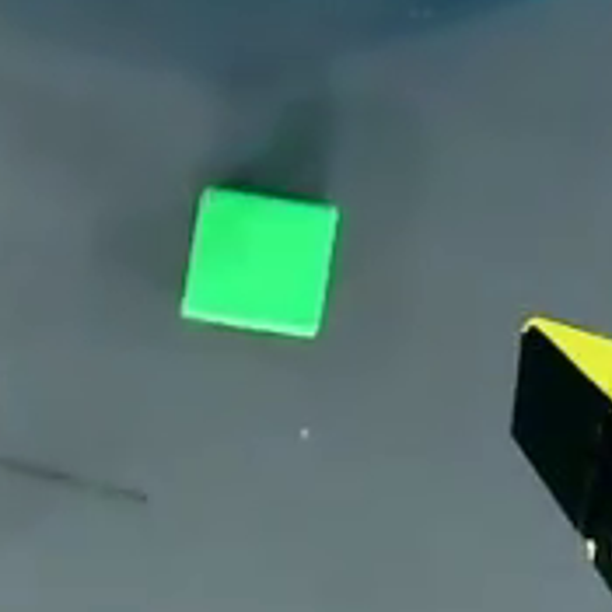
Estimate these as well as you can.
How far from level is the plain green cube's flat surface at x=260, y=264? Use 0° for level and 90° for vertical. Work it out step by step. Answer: Normal (right, down, forward): [0.07, 0.12, -0.99]
Up: [0.03, 0.12, -0.99]
Result: 2 degrees
